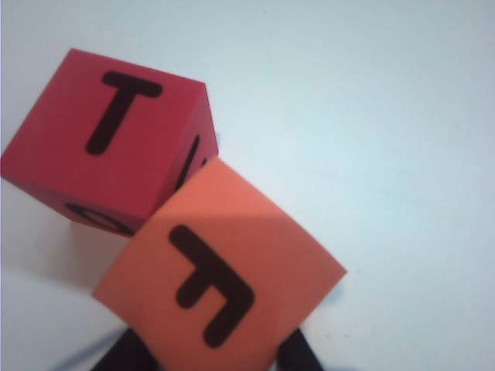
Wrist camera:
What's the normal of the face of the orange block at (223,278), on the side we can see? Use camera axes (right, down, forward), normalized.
x=0.03, y=-0.34, z=-0.94
